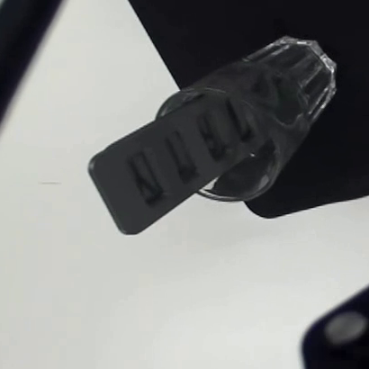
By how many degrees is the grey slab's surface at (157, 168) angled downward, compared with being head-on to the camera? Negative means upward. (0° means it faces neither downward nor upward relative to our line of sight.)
-1
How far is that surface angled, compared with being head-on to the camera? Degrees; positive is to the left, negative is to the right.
-37
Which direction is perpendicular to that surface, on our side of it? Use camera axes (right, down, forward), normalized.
(0.63, 0.00, -0.78)
